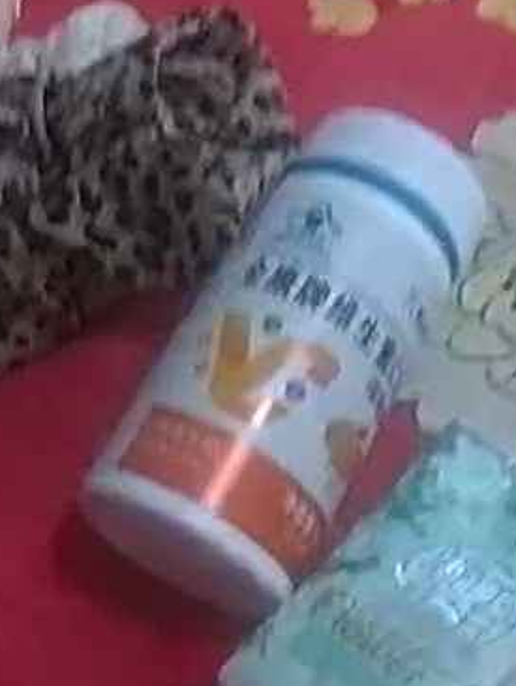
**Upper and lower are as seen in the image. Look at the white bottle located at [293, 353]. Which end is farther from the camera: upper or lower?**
the upper end

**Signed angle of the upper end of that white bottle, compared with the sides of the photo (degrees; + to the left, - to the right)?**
-30

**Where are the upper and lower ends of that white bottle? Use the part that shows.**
[428, 130] and [167, 582]

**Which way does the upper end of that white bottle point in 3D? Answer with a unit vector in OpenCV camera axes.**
[0.47, -0.78, 0.42]

